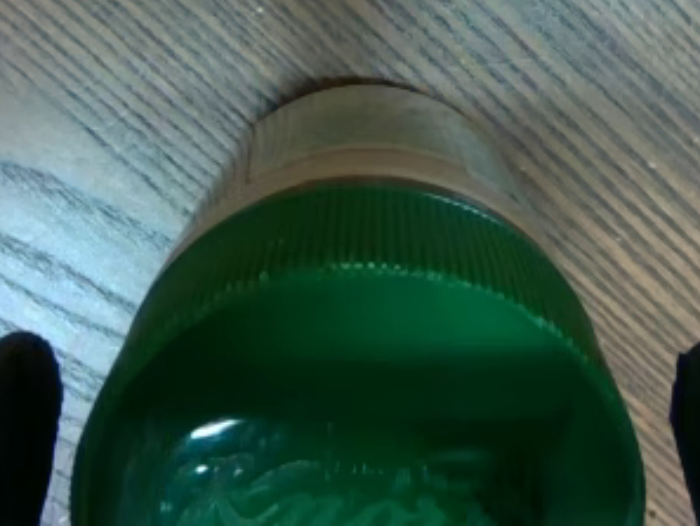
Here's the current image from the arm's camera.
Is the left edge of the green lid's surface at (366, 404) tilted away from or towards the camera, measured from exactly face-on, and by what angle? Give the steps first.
Normal (right, down, forward): (0.01, 0.40, -0.92)
Result: towards by 2 deg
